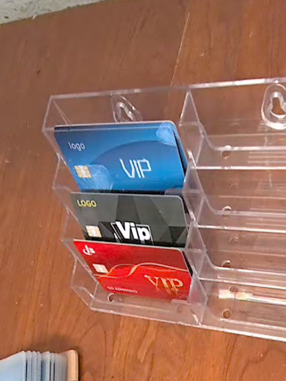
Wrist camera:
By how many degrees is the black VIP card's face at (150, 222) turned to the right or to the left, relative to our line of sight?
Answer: 26 degrees left
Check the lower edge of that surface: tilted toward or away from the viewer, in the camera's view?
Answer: away
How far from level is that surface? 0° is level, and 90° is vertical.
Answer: 47 degrees
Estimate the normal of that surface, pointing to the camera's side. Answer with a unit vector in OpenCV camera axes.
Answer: [-0.44, 0.25, -0.86]
